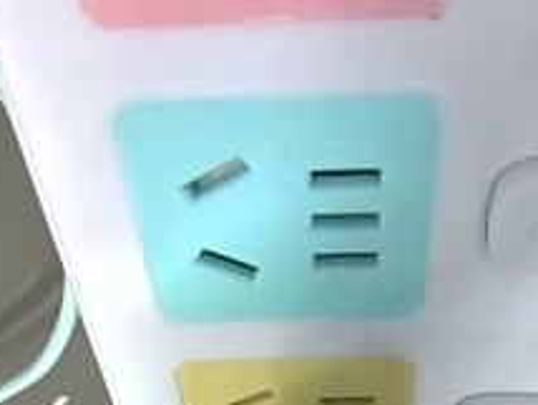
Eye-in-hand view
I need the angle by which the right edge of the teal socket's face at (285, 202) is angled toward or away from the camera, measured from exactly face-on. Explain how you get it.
Normal (right, down, forward): (-0.04, 0.69, -0.72)
Result: Toward by 3 degrees.
